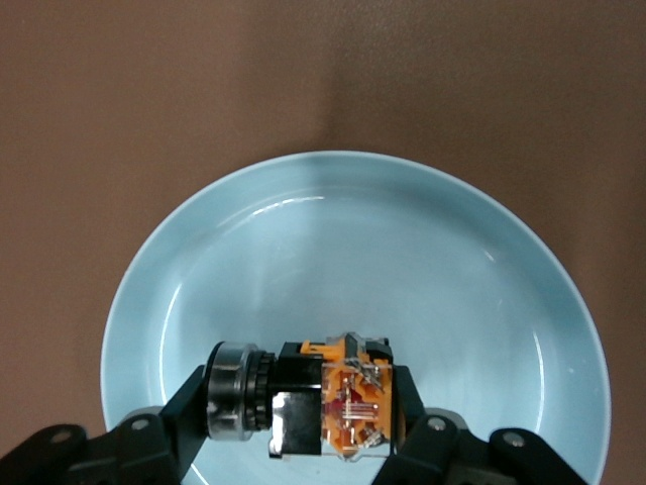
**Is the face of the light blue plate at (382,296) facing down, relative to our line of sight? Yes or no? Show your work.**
Normal (right, down, forward): [-0.14, 0.08, -0.99]
Result: Yes

